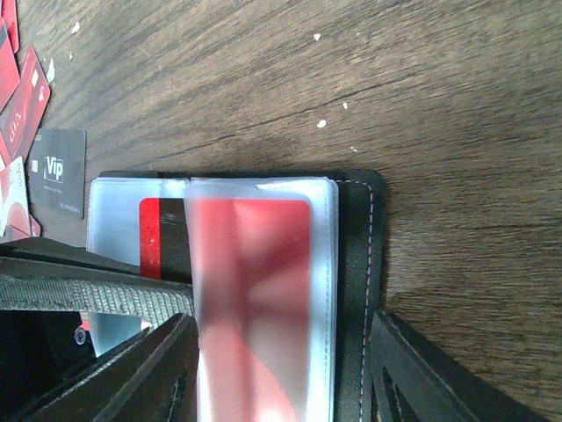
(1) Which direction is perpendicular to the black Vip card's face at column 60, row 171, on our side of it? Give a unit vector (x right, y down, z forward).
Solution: [-0.58, 0.04, -0.81]
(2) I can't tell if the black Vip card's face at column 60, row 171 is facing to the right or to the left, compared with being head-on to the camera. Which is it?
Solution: left
